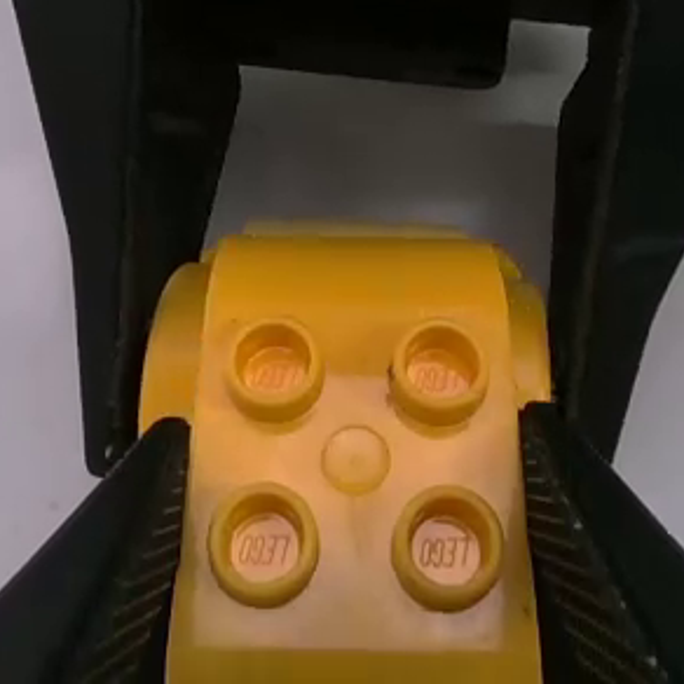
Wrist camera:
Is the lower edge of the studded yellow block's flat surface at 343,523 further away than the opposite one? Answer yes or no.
No.
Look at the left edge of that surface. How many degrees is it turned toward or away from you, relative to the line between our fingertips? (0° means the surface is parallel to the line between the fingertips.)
1° toward.
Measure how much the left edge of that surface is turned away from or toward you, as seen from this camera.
0°.
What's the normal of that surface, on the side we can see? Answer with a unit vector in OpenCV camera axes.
(0.00, -0.40, -0.92)
